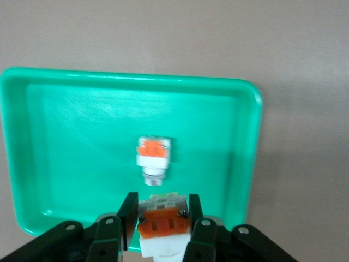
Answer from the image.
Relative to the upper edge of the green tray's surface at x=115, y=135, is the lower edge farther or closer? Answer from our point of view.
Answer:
farther
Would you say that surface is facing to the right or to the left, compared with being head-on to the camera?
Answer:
left
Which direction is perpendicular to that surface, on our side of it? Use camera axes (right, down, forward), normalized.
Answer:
(-0.13, 0.22, -0.97)
